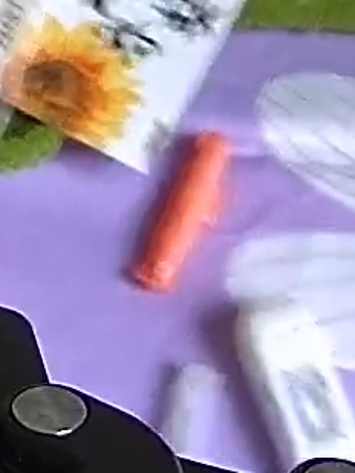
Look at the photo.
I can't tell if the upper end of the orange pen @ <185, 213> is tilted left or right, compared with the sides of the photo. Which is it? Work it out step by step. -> Ends: upper <221, 136>; lower <148, 289>
Result: Right
